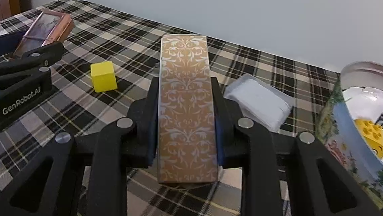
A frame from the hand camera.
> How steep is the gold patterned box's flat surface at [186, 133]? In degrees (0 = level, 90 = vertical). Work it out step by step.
Normal (right, down, forward): [0.07, -0.40, -0.92]
Up: [0.13, -0.69, -0.72]
Result: 21 degrees
